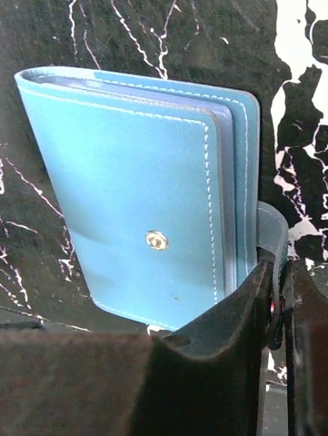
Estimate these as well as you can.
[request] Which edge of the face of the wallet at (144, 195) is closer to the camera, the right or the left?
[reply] The right edge.
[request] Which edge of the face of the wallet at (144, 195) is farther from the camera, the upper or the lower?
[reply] The lower edge.
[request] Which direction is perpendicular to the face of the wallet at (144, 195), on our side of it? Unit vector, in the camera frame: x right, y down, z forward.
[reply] x=-0.45, y=0.57, z=-0.69
